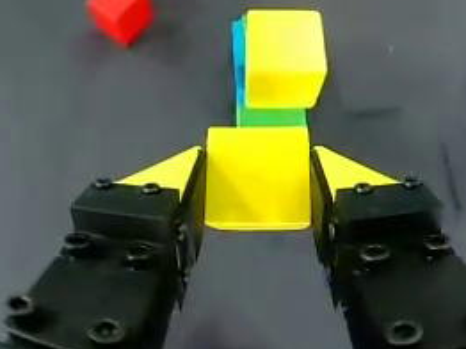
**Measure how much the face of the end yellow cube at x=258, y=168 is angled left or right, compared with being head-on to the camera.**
left by 1°

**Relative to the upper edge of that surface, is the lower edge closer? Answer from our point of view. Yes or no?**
yes

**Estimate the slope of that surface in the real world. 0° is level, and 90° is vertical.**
8°

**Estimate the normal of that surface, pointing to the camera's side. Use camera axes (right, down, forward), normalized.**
[-0.08, -0.37, -0.93]

